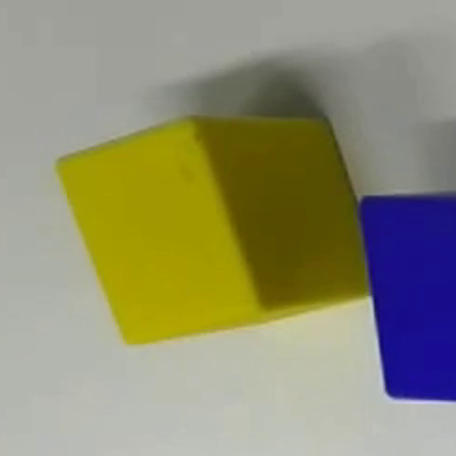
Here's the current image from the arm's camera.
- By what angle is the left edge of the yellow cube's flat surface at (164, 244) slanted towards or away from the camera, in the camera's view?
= Away by 44°
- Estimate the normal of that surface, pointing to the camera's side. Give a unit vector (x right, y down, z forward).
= [-0.67, 0.10, -0.74]
